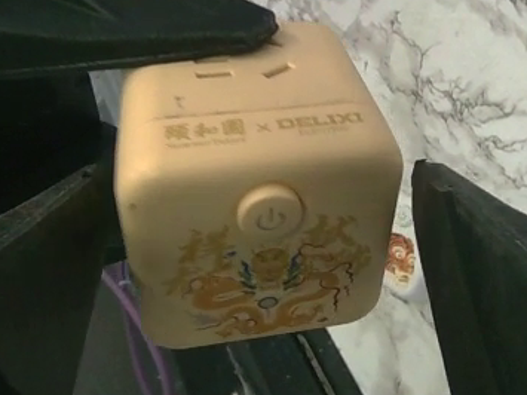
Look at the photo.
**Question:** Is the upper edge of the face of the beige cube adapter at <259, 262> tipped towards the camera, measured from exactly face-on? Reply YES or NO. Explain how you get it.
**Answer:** Normal (right, down, forward): (0.15, 0.64, -0.75)
Result: YES

